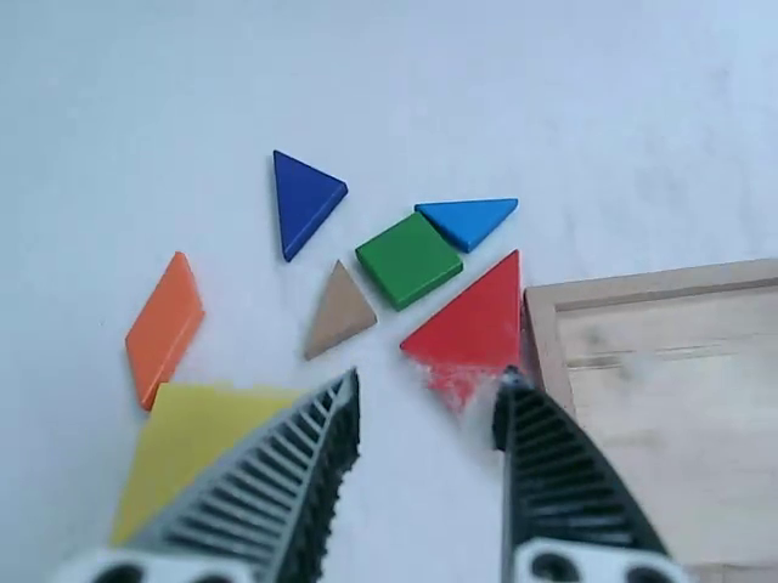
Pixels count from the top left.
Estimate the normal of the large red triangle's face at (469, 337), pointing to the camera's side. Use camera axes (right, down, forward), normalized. [-0.17, -0.39, -0.90]
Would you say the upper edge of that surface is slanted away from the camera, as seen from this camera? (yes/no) Yes
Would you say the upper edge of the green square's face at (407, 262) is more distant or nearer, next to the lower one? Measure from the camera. More distant
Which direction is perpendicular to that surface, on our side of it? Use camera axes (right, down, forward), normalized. [-0.16, -0.40, -0.90]
